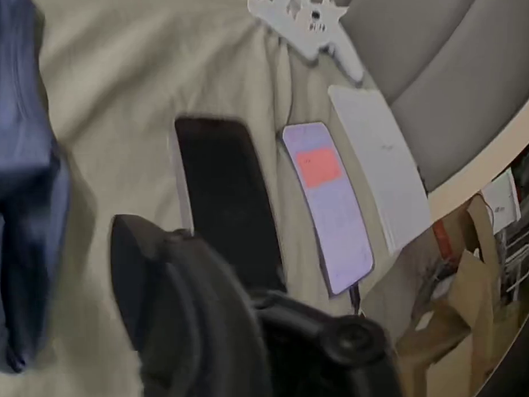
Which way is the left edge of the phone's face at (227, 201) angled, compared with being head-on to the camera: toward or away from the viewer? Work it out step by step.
Normal (right, down, forward): x=0.63, y=-0.37, z=-0.68
Result: toward
